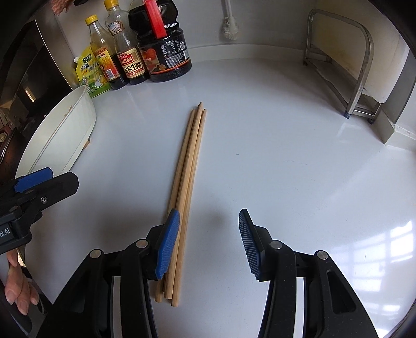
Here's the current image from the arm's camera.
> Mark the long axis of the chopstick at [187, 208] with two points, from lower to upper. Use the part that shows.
[174, 306] and [204, 109]
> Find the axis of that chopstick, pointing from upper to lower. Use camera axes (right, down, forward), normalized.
[-0.10, 0.85, -0.51]
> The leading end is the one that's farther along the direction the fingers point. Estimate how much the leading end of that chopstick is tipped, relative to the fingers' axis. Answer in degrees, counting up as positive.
47
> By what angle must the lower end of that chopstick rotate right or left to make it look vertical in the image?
turn it 9 degrees right
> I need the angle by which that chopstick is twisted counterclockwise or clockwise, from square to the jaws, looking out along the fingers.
8 degrees clockwise
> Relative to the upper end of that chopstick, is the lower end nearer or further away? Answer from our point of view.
nearer
